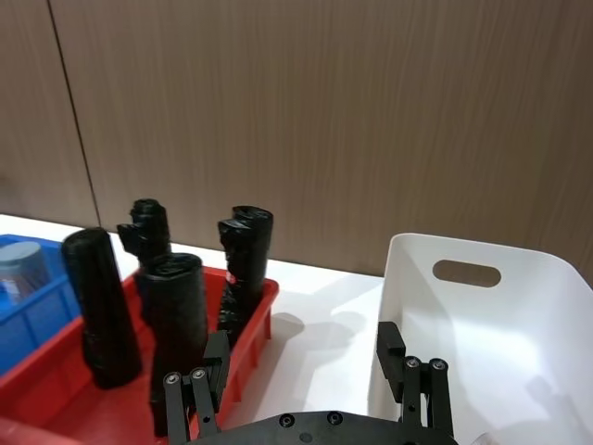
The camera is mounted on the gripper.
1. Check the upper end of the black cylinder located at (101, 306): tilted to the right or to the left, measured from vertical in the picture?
left
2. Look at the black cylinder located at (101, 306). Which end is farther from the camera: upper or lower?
lower
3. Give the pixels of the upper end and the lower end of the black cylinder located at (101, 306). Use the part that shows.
(83, 229) and (120, 385)
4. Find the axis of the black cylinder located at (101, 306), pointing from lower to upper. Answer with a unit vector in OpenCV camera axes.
[0.00, -0.93, -0.37]
